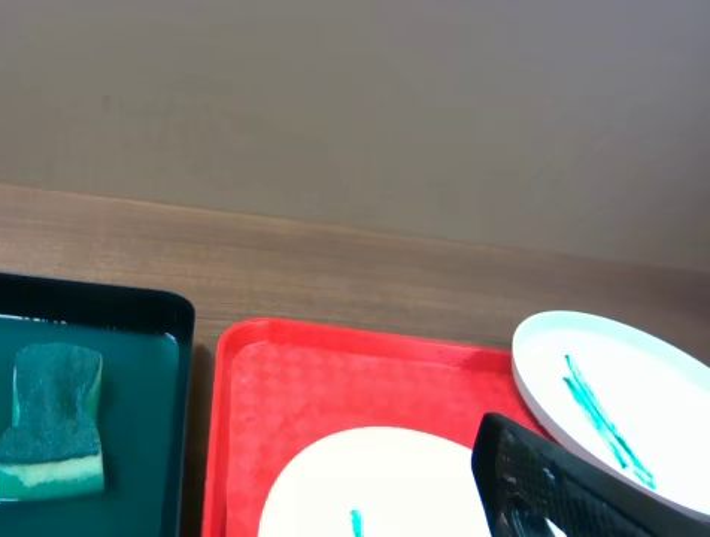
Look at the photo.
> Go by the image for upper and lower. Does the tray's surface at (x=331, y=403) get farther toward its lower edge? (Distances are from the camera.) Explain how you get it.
Normal (right, down, forward): [0.27, -0.85, -0.45]
Result: No.
